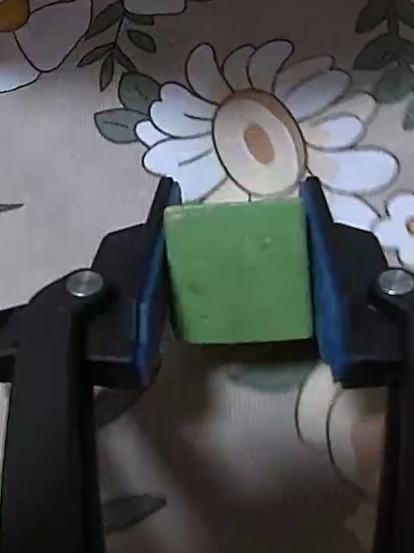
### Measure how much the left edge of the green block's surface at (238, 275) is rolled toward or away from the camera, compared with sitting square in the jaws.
away by 4°

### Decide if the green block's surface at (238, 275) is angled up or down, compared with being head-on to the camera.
down

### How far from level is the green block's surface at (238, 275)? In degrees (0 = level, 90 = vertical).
21°

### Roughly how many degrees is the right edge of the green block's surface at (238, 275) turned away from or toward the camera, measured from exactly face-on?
toward by 4°

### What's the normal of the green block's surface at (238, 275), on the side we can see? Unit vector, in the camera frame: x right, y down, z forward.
(-0.13, 0.15, -0.98)

